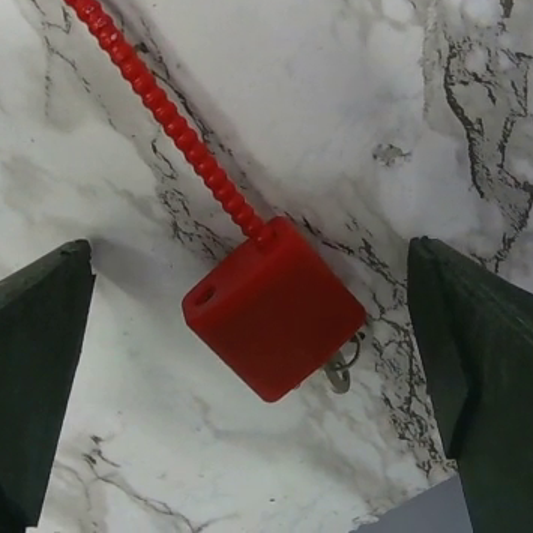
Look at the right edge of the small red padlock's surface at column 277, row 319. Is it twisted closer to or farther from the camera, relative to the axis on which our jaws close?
farther
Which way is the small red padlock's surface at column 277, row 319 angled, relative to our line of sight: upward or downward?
down
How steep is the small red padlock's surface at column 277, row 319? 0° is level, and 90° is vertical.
14°
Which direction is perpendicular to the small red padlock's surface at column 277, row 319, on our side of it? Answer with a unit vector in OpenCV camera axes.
(0.15, 0.45, -0.88)
